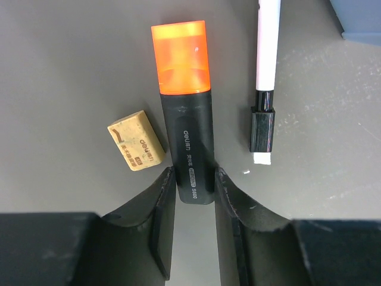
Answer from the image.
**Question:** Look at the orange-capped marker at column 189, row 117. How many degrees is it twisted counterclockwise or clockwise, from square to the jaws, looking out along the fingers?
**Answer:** 5° CCW

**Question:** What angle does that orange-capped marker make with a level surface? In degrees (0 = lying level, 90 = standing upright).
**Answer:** 3°

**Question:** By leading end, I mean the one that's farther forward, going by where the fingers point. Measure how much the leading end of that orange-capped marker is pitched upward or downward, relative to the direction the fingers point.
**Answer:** 68° up

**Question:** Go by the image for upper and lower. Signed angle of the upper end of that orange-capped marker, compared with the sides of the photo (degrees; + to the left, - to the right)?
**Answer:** 6

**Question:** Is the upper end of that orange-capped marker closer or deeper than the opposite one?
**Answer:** closer

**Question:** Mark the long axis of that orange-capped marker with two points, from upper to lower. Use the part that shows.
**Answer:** column 179, row 22 and column 198, row 204

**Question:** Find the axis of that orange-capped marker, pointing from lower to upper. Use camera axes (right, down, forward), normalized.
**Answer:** [-0.09, -0.89, -0.45]

